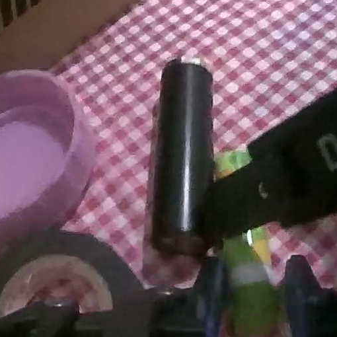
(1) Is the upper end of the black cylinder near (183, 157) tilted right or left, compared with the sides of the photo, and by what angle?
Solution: 5° right
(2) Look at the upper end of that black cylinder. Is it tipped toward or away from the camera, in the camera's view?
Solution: Away from the camera
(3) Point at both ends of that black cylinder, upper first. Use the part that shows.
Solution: (192, 58) and (175, 255)
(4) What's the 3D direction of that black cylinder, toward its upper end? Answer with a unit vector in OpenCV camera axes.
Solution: (0.09, -0.87, 0.49)
